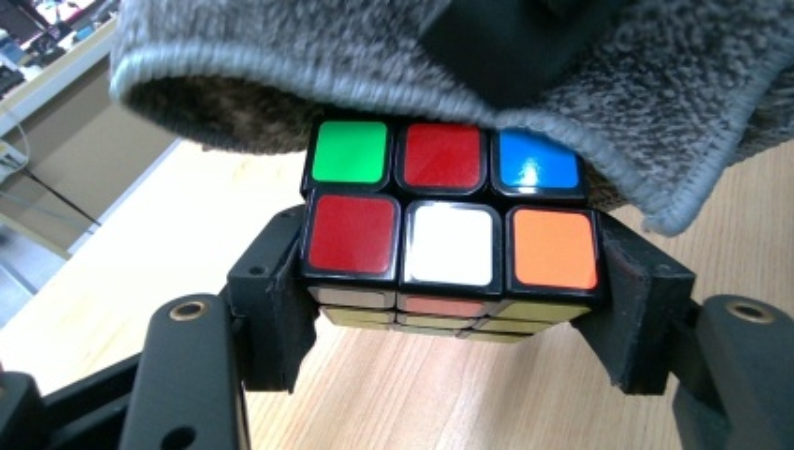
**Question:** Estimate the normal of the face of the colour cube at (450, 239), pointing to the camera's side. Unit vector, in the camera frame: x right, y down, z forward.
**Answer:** x=-0.03, y=-0.32, z=-0.95

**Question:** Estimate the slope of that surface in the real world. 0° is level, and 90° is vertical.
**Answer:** 32 degrees

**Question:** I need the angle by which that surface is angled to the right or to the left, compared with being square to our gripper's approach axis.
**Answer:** to the left by 2 degrees

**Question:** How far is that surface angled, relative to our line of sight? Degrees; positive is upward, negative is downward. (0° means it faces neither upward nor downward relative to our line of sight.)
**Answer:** 17

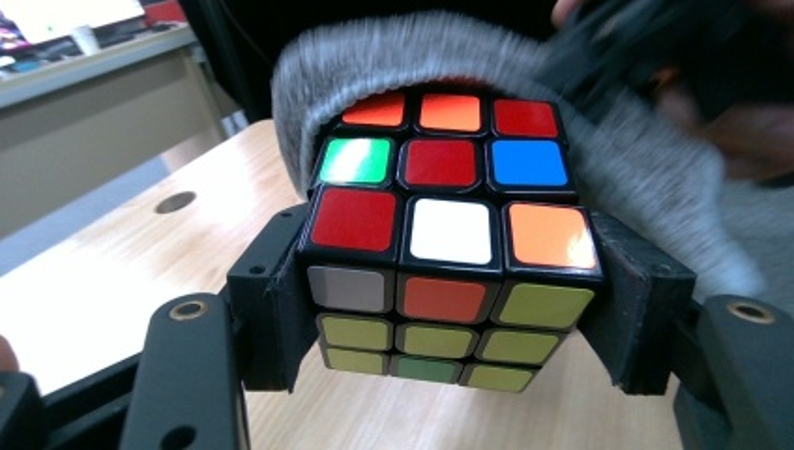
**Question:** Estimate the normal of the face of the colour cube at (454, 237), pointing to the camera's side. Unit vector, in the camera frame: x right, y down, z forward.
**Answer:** x=-0.02, y=-0.57, z=-0.82

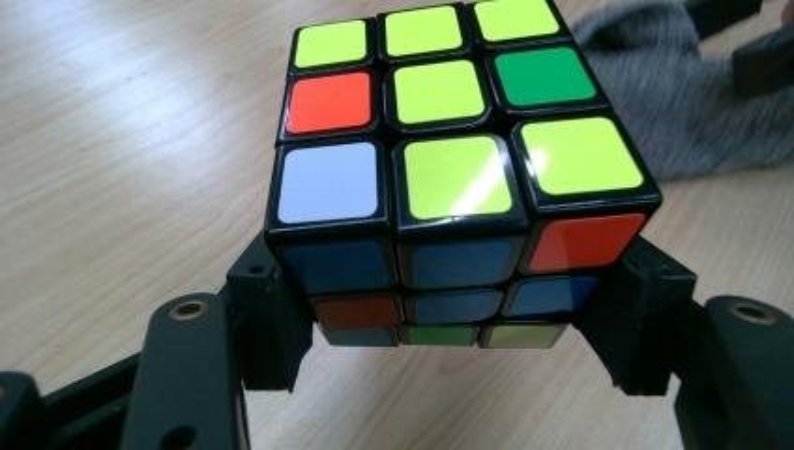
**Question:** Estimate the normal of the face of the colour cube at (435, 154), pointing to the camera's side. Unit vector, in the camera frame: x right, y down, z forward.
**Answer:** x=-0.11, y=-0.50, z=-0.86

